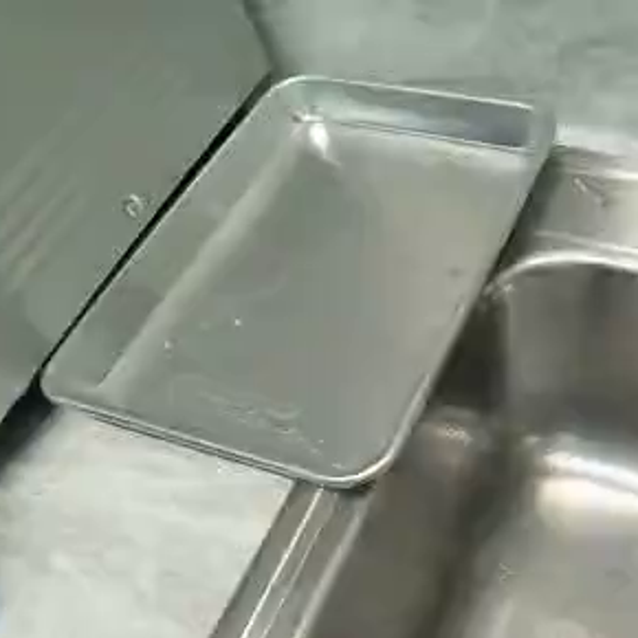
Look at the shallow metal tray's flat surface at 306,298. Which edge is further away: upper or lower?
upper
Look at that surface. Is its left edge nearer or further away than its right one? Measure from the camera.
further away
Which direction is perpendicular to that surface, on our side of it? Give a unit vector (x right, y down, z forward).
[-0.38, -0.67, -0.64]
